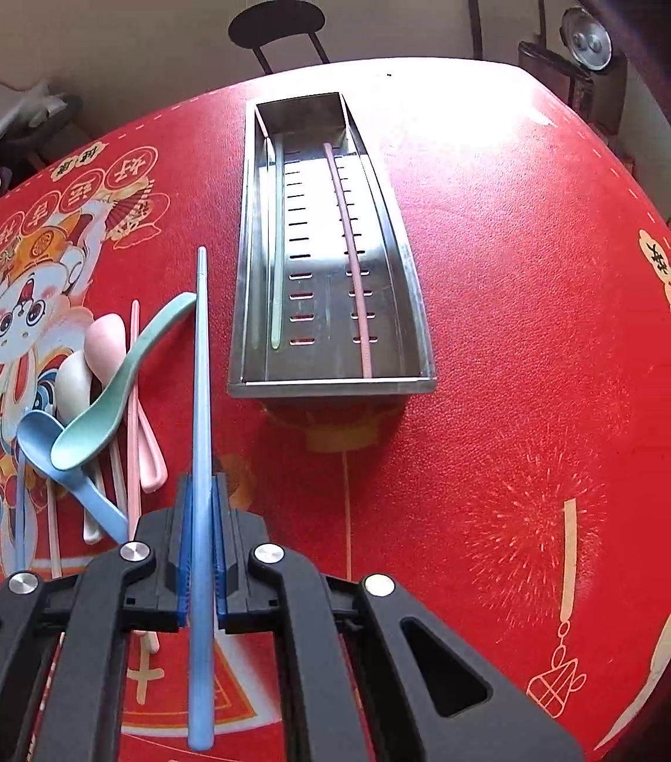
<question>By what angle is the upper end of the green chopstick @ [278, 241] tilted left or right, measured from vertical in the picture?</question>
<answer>1° right.</answer>
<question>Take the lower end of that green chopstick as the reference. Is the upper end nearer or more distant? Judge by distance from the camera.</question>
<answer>More distant.</answer>
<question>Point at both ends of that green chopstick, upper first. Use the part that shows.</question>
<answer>[277, 134] and [274, 349]</answer>
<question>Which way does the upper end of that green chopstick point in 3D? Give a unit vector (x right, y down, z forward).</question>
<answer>x=0.01, y=-0.94, z=0.34</answer>
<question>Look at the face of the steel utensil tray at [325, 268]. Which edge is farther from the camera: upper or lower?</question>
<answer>The upper edge.</answer>
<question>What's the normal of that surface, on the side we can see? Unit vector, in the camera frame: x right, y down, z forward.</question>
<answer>x=-0.04, y=-0.34, z=-0.94</answer>
